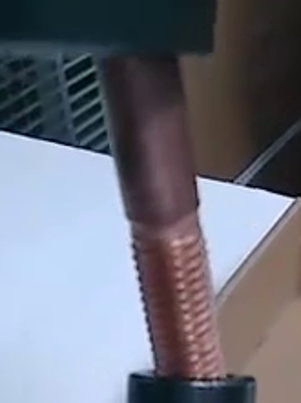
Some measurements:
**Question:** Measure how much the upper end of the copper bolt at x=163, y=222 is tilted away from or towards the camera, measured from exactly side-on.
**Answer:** 18° towards.

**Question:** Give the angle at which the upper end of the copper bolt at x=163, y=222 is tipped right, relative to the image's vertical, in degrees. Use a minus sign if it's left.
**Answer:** -10

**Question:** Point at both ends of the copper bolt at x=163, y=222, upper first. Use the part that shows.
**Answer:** x=133, y=54 and x=191, y=382

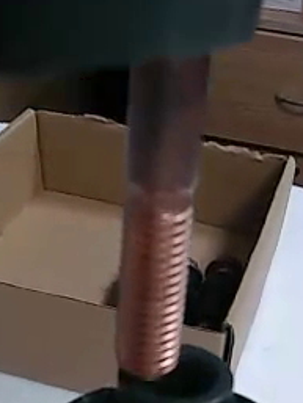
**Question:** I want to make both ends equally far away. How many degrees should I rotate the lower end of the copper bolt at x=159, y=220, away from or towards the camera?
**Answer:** Turn it 27° towards the camera.

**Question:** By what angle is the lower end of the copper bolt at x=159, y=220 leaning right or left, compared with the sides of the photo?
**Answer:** 5° left.

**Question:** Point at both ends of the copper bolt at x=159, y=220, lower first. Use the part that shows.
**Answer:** x=145, y=378 and x=174, y=54

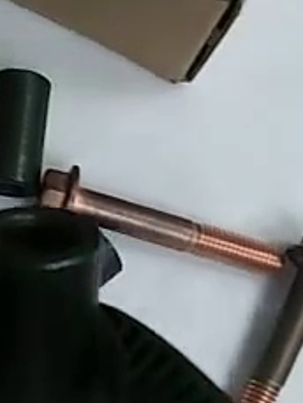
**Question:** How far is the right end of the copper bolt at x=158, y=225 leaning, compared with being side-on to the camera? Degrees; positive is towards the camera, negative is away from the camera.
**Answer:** -16

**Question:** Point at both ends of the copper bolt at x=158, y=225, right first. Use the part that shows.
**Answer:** x=282, y=265 and x=40, y=188

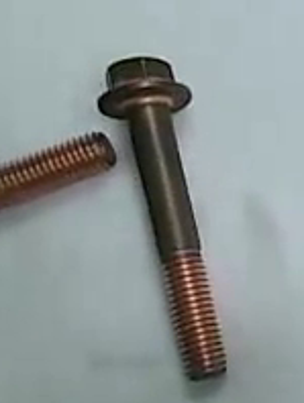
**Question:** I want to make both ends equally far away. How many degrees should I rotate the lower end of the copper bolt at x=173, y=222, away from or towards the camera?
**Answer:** Turn it 10° away from the camera.

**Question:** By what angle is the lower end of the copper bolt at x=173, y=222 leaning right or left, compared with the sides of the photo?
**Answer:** 13° right.

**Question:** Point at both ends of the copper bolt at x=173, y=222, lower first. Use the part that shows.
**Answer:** x=210, y=378 and x=134, y=58

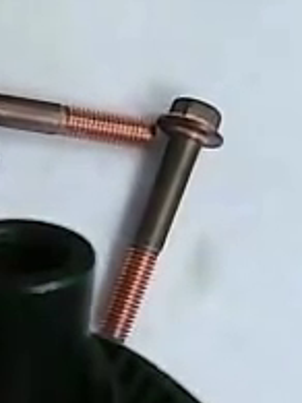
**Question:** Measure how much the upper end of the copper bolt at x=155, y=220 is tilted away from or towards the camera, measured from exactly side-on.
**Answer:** 6° away.

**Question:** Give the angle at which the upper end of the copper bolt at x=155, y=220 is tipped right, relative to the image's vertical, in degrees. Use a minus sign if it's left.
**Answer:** 21

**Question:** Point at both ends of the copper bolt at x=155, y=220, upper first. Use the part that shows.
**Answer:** x=201, y=101 and x=110, y=338

